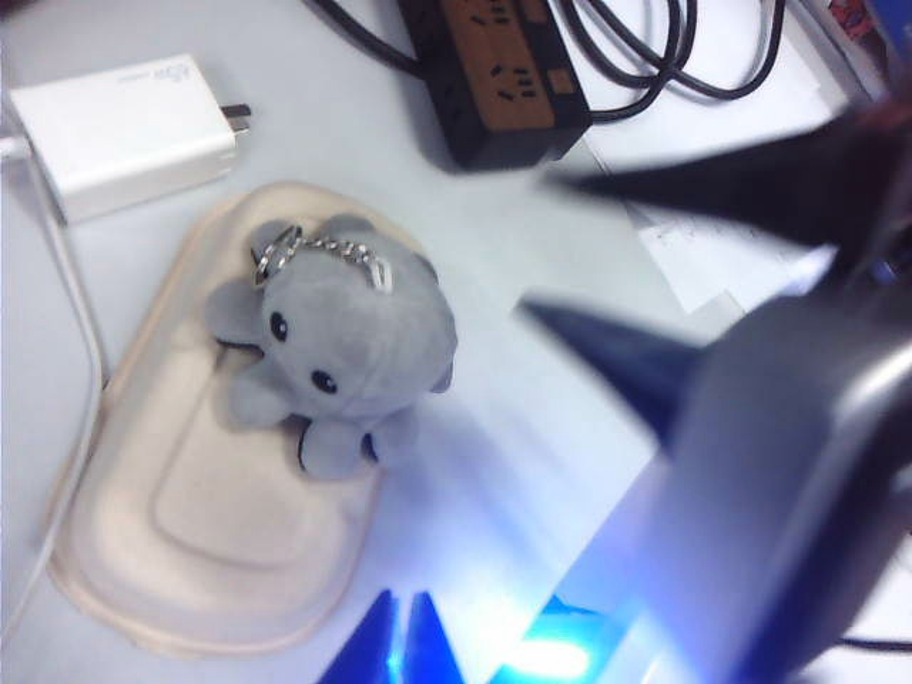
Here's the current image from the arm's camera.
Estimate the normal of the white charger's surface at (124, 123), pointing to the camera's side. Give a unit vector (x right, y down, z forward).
[0.41, -0.23, -0.88]
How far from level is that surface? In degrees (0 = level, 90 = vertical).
2 degrees
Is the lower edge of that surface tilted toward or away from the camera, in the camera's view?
toward
